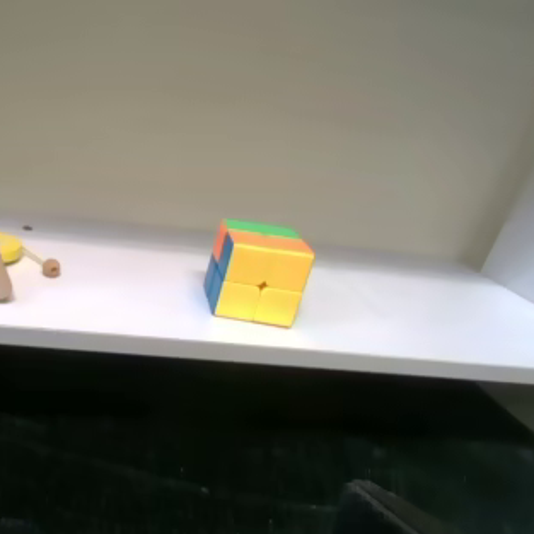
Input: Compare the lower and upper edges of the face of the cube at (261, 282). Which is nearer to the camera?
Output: Upper.
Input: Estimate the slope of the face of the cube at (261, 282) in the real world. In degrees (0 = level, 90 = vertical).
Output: 85 degrees.
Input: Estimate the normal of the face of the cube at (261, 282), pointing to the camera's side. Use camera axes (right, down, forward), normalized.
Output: x=0.13, y=0.46, z=-0.88
